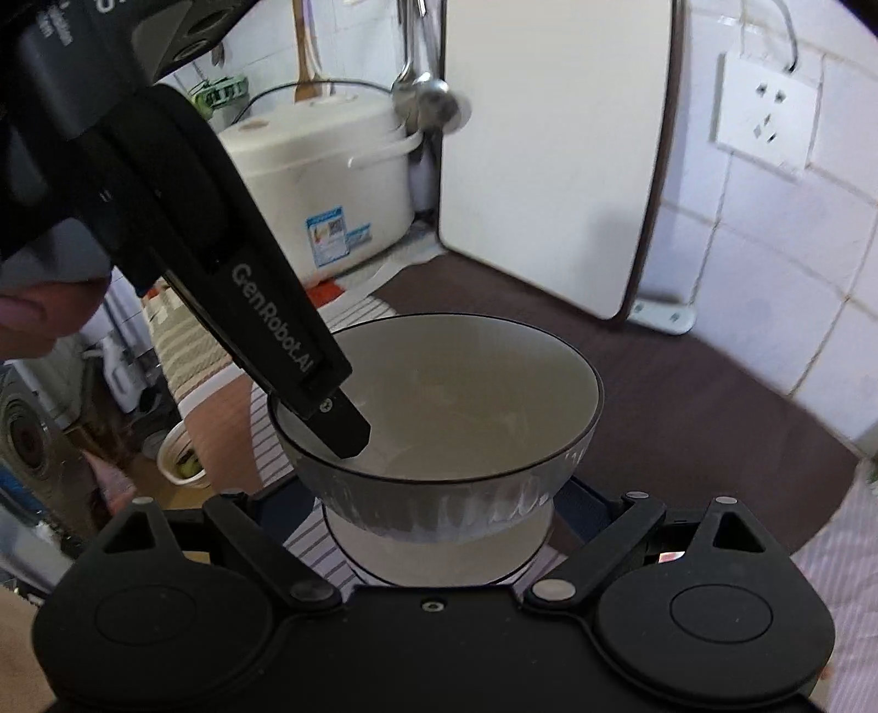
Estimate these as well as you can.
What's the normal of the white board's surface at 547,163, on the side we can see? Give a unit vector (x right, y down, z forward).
(-0.73, 0.40, -0.55)
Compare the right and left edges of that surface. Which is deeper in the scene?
Left
